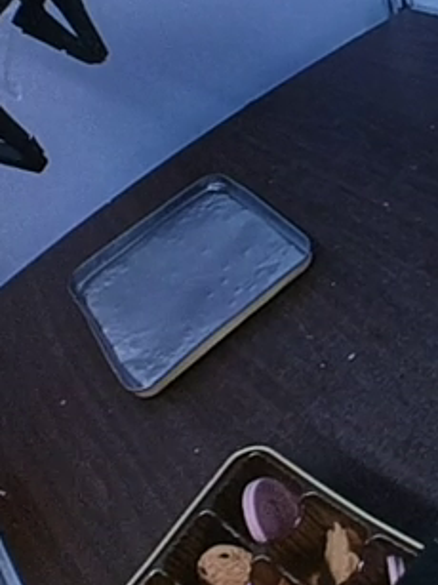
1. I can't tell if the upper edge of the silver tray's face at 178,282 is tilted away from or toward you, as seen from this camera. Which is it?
away from me
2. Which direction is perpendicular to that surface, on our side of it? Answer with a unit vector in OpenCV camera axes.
(-0.42, -0.66, -0.63)
